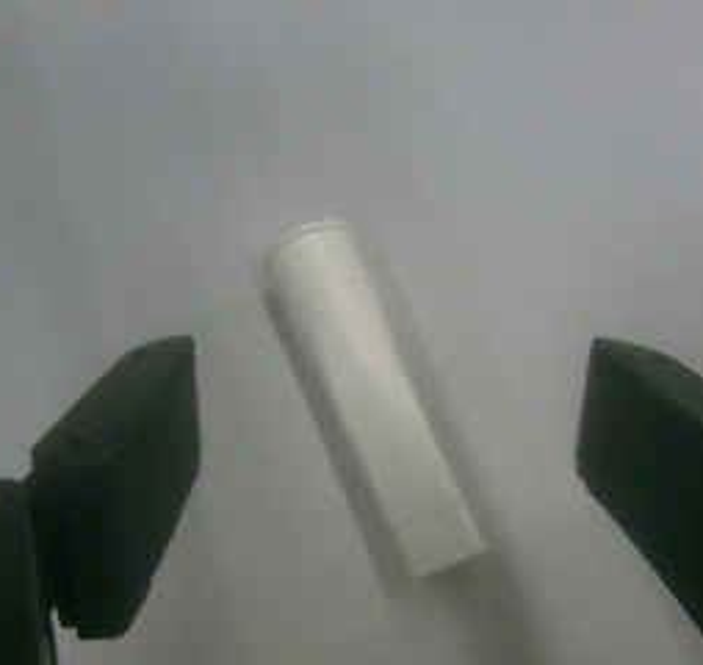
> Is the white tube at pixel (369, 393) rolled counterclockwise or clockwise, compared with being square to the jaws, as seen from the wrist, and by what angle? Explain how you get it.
Ends: upper (295, 231); lower (448, 566)
Axis, lower to upper (right, down, forward): x=-0.40, y=-0.87, z=0.29
Fingers: x=-0.03, y=-0.31, z=0.95
Result: Counterclockwise by 28°
